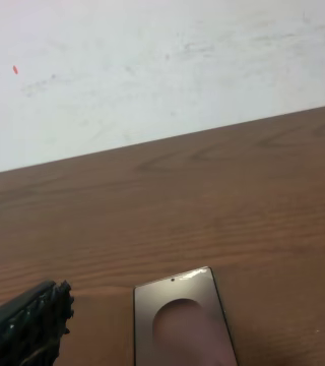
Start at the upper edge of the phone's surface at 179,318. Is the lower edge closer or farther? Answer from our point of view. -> closer
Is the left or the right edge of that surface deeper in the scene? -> left
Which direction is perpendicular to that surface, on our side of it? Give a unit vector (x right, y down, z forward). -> (-0.21, -0.83, -0.51)
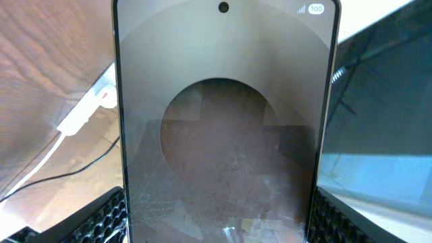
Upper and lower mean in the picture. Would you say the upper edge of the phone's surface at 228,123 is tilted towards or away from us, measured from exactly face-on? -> towards
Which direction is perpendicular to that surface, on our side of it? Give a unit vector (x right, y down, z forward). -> (-0.01, 0.23, -0.97)
